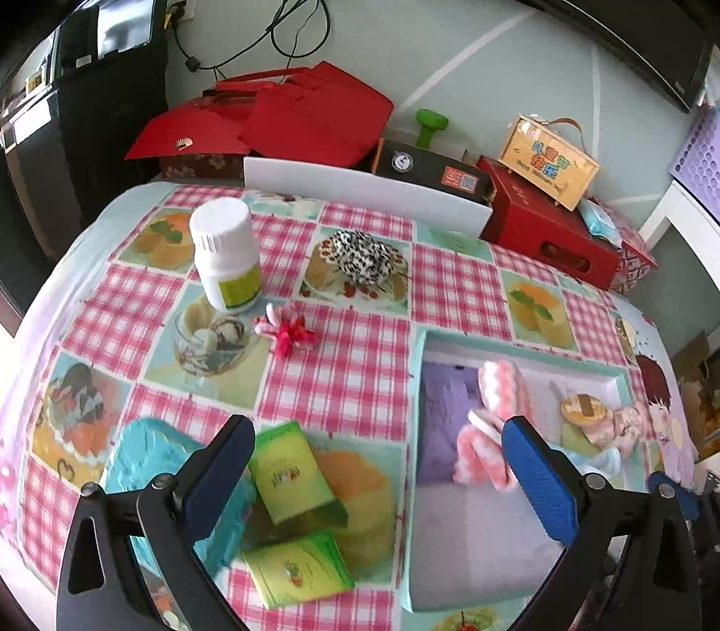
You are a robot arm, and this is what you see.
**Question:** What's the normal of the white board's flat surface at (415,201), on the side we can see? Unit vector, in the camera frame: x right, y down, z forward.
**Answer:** (-0.08, 0.62, -0.78)

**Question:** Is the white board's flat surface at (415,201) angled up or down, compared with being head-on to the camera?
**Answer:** down

